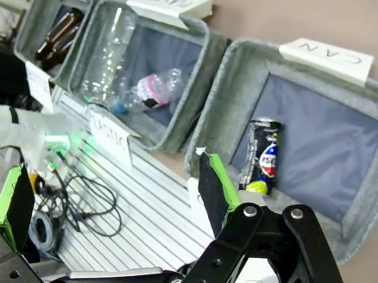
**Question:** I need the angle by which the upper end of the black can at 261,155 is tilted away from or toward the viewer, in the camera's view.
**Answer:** 6° away

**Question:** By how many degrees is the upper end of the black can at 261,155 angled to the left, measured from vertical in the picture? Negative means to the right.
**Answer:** -8

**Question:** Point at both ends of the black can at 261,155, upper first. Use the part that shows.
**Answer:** 265,118 and 255,193

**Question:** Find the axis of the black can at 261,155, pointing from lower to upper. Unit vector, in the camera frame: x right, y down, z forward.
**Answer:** (0.16, -0.98, 0.12)

